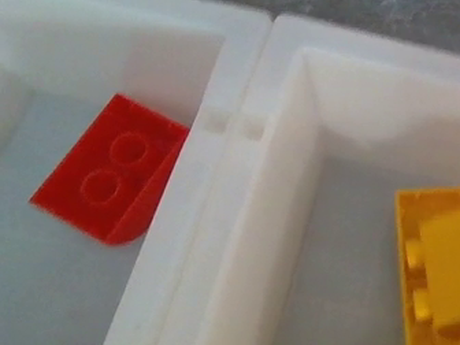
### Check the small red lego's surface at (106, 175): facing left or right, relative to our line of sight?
left

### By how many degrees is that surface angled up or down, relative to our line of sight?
18° up

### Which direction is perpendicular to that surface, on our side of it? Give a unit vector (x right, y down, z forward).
[-0.18, -0.30, -0.94]

